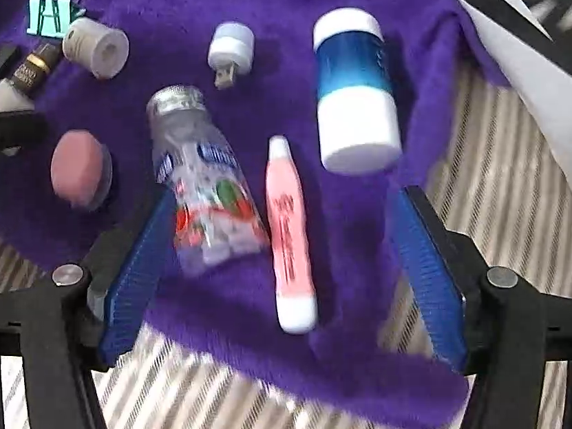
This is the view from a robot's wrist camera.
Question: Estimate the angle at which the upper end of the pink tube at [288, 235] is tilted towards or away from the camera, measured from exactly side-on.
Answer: Away from the camera by 16 degrees

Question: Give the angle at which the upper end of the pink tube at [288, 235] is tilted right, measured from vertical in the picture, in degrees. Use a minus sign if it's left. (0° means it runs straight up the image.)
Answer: -7

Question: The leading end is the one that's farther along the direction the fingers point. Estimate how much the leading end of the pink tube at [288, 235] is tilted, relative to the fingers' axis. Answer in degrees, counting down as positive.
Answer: -39

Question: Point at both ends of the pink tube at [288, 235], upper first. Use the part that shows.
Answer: [276, 136] and [300, 334]

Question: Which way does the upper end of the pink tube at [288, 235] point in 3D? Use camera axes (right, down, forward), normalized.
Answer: [-0.11, -0.94, 0.31]

